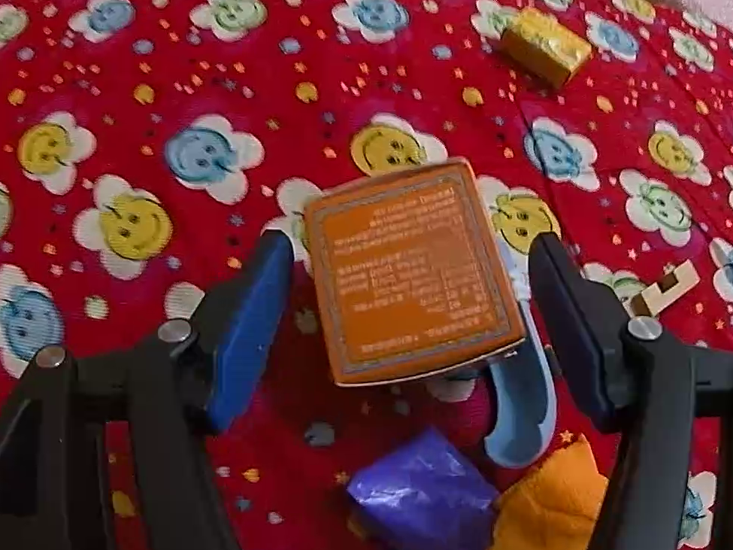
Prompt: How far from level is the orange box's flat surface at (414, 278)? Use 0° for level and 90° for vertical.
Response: 18 degrees

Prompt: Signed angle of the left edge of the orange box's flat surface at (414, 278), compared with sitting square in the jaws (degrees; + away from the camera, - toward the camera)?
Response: 6

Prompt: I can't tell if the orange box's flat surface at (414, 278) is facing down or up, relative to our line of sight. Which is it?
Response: up

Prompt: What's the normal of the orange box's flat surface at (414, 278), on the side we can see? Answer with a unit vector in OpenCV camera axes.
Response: (-0.19, -0.21, -0.96)

